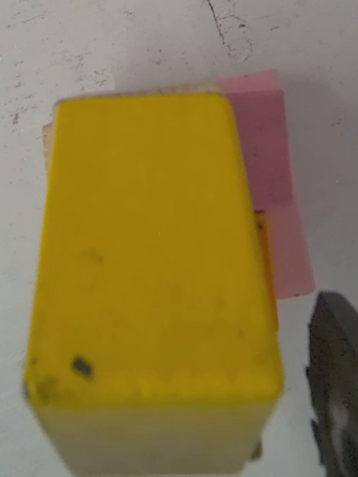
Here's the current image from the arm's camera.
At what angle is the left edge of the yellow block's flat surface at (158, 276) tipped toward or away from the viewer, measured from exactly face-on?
7° toward.

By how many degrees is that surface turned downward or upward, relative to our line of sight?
17° up.

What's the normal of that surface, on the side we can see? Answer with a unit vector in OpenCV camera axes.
[0.15, -0.35, -0.92]

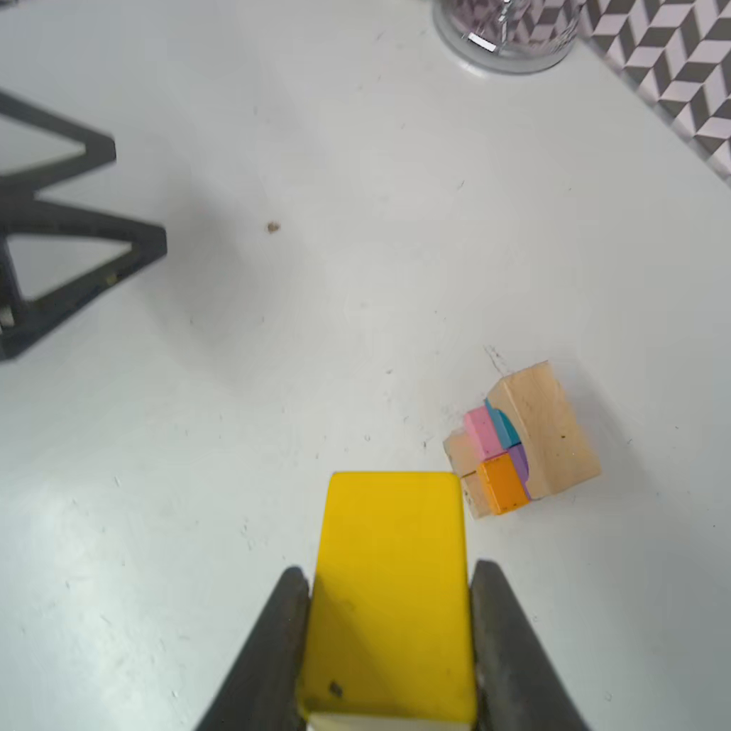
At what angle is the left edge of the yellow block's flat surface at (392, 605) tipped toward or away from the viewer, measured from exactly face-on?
4° away.

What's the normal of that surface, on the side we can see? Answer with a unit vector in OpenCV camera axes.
[-0.11, -0.69, -0.71]

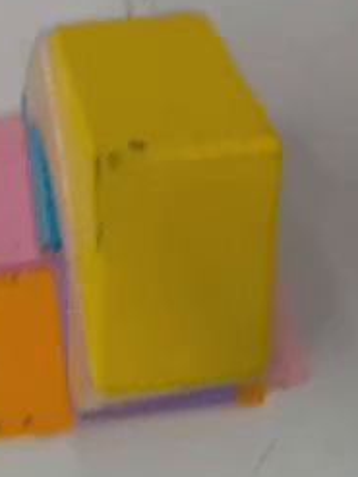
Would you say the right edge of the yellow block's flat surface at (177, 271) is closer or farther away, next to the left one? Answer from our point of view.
Farther away.

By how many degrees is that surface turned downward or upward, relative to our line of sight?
38° down.

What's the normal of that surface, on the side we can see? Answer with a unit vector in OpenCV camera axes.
[0.28, 0.57, -0.77]

